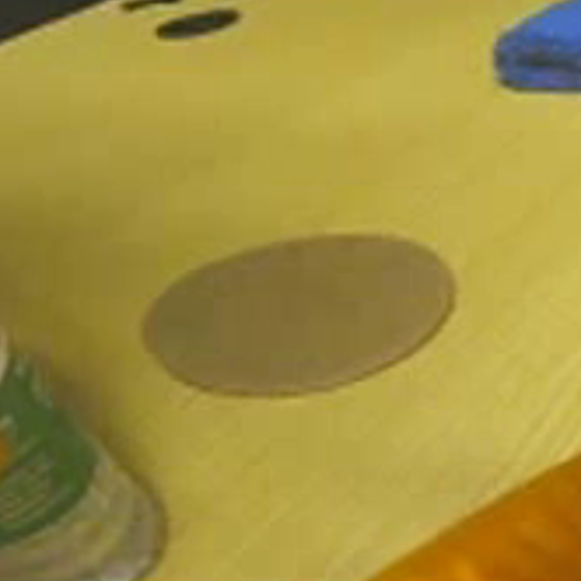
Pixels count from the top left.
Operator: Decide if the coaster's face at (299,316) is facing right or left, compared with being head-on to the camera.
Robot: left
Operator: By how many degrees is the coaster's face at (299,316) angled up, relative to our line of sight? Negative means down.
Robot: 56
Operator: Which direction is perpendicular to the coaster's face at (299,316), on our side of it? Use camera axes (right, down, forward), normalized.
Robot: [-0.28, -0.81, -0.51]
